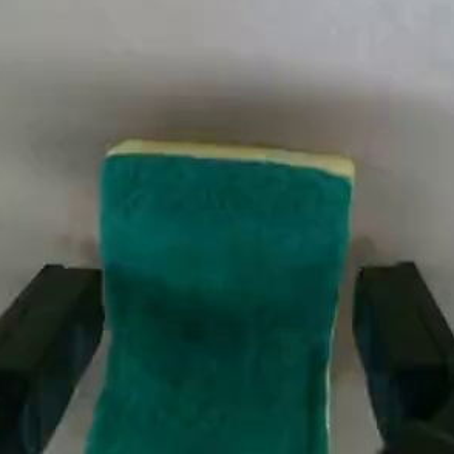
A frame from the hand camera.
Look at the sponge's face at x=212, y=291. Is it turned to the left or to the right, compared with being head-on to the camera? to the left
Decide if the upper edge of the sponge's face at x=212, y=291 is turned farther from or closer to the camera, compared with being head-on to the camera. closer to the camera
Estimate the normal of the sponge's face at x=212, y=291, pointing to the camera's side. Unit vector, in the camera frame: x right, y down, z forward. (-0.11, 0.25, -0.96)
